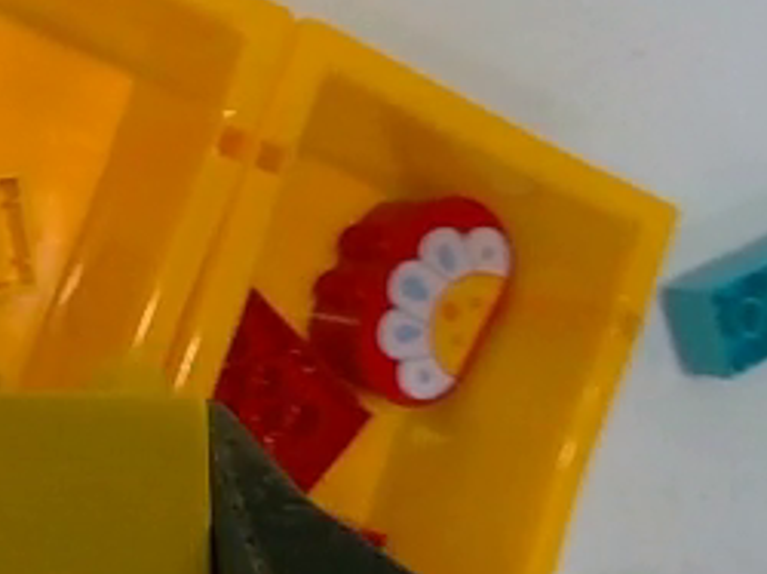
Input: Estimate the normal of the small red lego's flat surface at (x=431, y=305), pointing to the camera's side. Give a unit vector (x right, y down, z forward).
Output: x=0.46, y=0.05, z=-0.88
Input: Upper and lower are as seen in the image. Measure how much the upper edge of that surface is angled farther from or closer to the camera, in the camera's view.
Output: Closer by 4 degrees
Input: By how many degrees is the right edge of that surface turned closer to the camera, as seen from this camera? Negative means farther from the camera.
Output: -30
